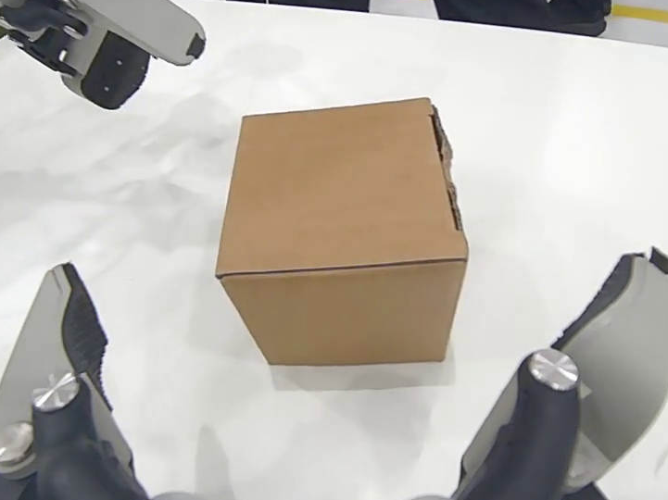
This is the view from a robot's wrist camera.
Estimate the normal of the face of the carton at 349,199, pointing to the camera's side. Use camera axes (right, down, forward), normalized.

x=-0.15, y=-0.54, z=-0.82

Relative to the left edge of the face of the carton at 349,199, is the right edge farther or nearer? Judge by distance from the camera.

Nearer

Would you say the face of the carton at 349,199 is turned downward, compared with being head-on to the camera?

No

